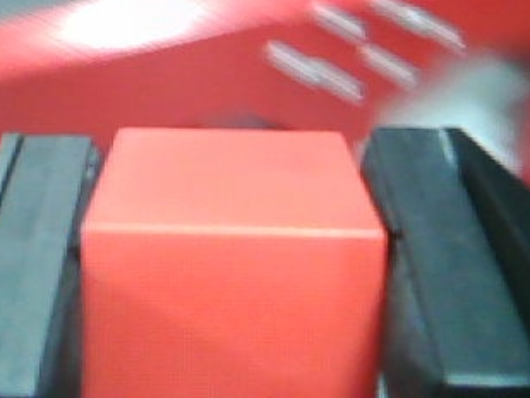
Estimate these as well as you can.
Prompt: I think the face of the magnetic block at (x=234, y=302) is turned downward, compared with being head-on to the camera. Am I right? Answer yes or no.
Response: yes

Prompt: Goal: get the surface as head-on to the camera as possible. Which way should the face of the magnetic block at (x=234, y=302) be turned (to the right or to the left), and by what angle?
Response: 0 degrees

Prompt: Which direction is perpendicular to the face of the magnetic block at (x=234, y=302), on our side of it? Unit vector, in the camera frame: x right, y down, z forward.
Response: x=0.04, y=0.47, z=-0.88

